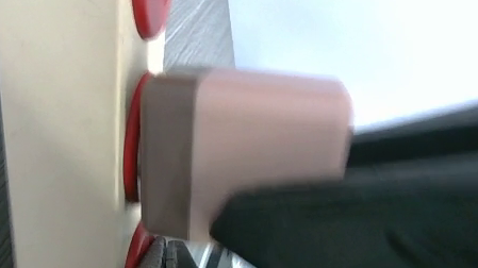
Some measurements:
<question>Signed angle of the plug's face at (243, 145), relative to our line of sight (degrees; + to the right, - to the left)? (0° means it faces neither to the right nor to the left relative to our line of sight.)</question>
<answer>-7</answer>
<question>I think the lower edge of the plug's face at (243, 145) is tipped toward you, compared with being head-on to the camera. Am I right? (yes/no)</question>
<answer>no</answer>
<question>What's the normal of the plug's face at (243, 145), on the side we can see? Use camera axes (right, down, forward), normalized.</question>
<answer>x=-0.13, y=0.22, z=-0.97</answer>
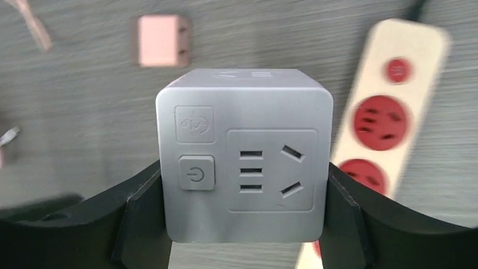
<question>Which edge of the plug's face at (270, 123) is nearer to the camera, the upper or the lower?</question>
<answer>the upper edge</answer>
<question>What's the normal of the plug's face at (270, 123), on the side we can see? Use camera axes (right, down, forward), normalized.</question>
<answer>x=-0.03, y=0.28, z=-0.96</answer>
